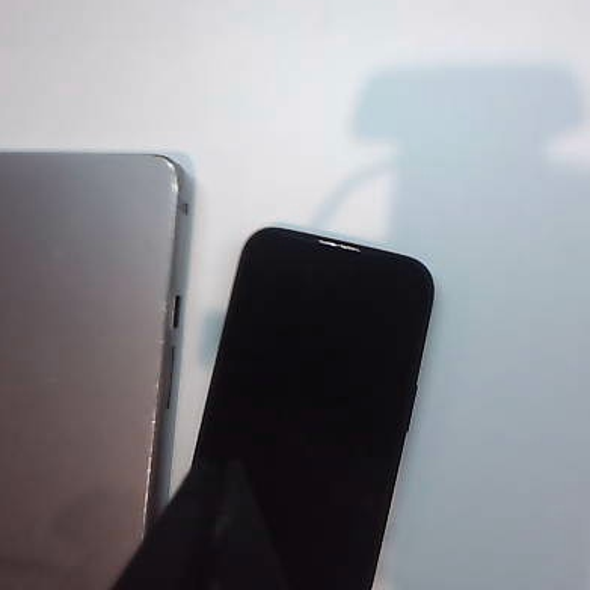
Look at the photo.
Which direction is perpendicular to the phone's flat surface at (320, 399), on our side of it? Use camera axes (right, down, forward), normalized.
x=-0.27, y=0.01, z=-0.96

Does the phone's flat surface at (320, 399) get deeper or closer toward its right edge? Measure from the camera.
closer

